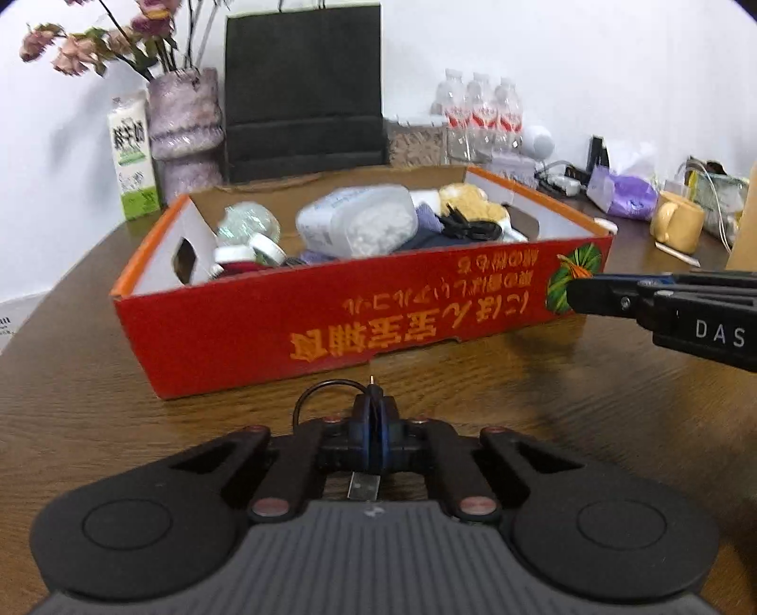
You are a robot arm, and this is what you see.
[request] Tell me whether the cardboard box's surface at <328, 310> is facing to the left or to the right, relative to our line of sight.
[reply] right
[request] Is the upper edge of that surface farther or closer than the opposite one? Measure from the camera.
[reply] closer
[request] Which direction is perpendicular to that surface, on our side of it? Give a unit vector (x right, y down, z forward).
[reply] [0.31, 0.56, -0.77]
